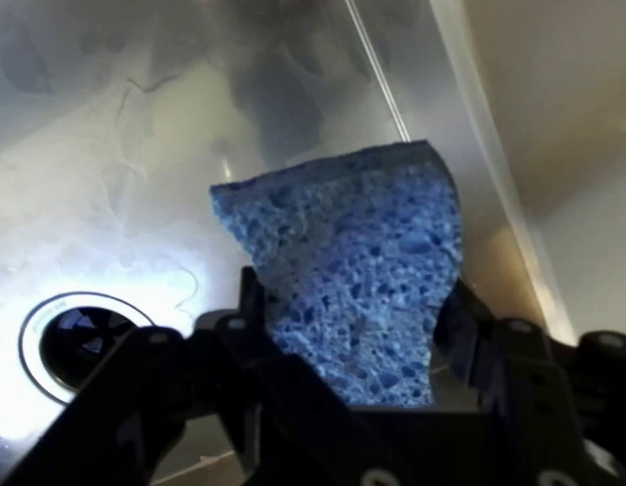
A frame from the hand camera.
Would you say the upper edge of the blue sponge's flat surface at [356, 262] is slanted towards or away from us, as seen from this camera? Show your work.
Normal (right, down, forward): [0.05, 0.48, -0.88]
Result: towards us

